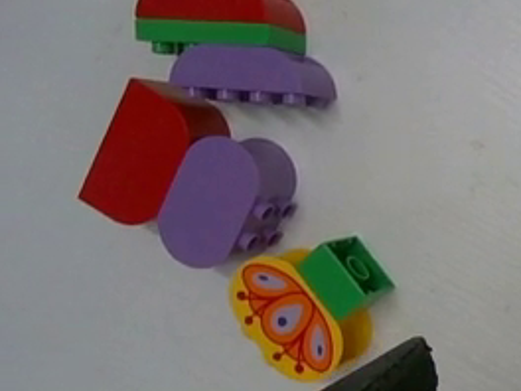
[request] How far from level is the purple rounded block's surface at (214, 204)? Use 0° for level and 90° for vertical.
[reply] 1 degree
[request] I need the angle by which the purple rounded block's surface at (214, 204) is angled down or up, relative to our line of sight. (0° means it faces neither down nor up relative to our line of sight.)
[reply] 4 degrees down
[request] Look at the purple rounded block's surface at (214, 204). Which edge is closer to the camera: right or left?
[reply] right
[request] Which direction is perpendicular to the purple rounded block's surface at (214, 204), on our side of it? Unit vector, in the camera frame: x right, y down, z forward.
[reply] (-0.52, 0.05, -0.86)
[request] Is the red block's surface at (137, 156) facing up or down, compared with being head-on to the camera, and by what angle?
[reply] 1 degree down
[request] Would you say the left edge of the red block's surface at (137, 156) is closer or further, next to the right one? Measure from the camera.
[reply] further
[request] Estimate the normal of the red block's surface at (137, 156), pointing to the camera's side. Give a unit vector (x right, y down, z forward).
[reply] (-0.53, 0.05, -0.85)
